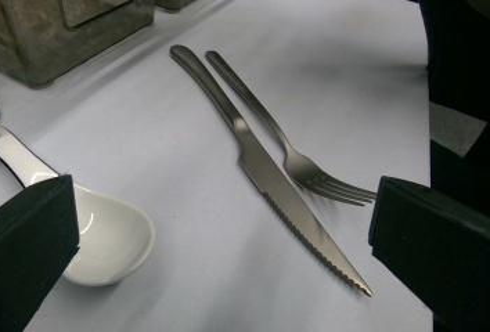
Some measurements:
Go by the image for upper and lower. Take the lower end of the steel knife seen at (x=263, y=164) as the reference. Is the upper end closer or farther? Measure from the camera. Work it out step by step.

Ends: upper (x=179, y=41); lower (x=356, y=302)
Axis, lower to upper (right, down, forward): x=-0.46, y=-0.74, z=0.49
Result: farther

